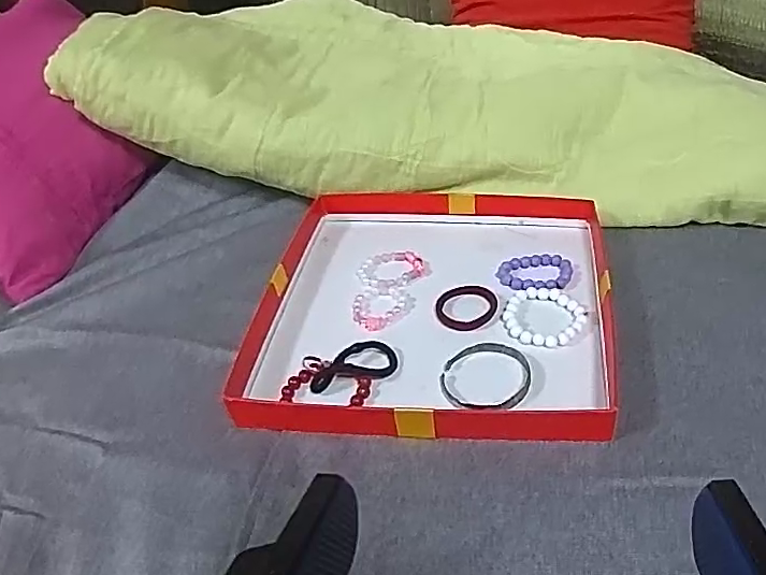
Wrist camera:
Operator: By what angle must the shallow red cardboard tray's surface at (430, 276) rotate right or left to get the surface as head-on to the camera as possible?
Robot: Turn it 7° right.
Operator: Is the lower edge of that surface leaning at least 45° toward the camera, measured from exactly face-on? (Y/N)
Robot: Y
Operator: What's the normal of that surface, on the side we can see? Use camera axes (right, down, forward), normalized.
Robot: (-0.12, -0.79, -0.61)
